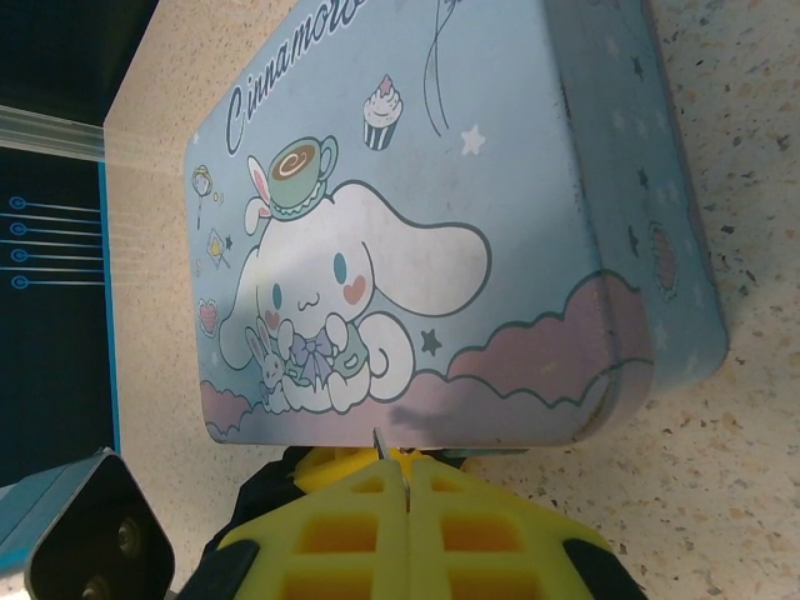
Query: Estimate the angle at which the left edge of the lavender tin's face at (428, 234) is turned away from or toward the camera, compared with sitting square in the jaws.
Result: 47° away from the camera
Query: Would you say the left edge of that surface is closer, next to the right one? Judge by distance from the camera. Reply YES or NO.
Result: NO
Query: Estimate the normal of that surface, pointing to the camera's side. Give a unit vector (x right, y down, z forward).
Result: x=-0.74, y=0.00, z=-0.68
